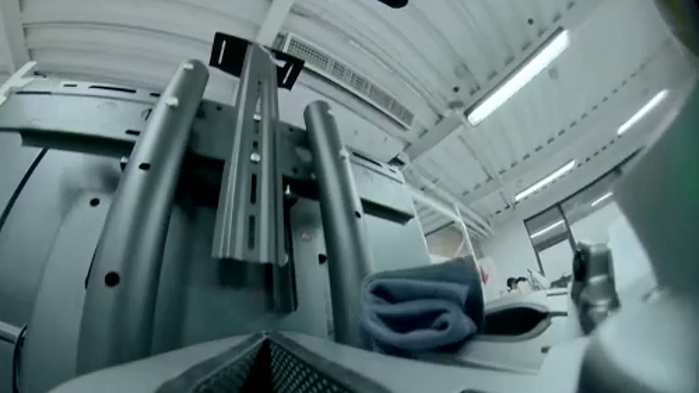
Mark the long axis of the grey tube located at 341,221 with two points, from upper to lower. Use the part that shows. 319,100 and 351,344
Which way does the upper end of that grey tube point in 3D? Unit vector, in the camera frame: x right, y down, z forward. x=-0.16, y=-0.83, z=0.53
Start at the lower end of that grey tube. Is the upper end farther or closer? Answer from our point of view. Farther.
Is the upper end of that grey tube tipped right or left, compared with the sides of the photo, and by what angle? Left by 8°.
